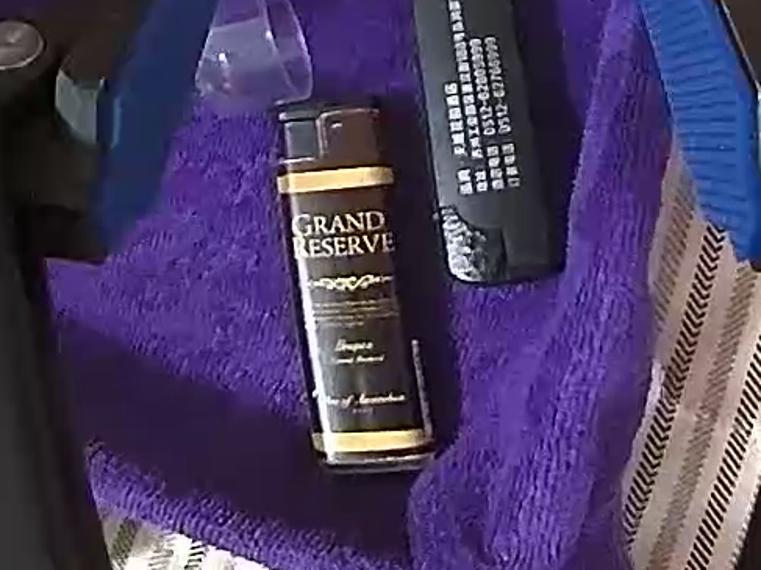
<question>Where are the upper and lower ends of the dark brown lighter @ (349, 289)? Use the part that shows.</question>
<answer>(324, 102) and (379, 472)</answer>
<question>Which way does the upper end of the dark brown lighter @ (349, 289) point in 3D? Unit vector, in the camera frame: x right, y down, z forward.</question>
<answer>x=-0.13, y=-0.99, z=-0.02</answer>
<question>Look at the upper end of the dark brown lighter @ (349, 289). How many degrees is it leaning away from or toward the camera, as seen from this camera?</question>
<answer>Toward by 1 degree.</answer>
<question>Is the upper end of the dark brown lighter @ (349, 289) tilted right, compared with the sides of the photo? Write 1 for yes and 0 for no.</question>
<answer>0</answer>
